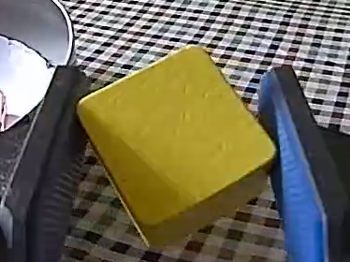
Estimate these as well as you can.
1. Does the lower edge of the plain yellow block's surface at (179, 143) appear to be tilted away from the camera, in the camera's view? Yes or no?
No
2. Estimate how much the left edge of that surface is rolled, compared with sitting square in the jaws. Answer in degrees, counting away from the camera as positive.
3
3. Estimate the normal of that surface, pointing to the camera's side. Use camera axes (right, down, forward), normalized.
[-0.05, -0.35, -0.94]
